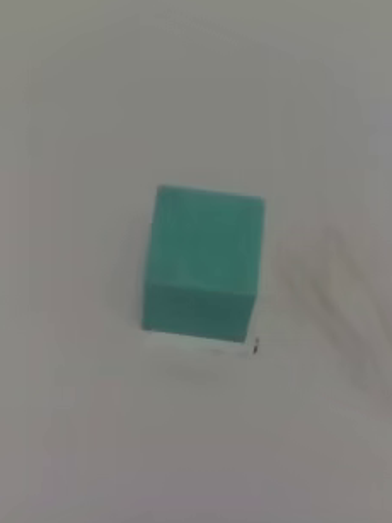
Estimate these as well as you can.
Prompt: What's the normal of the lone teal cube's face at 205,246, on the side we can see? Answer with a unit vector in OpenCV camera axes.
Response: (0.04, -0.47, -0.88)

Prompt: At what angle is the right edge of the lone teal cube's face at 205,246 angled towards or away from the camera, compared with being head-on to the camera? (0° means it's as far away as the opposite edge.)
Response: away by 3 deg

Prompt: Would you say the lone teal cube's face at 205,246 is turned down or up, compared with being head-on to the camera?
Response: up

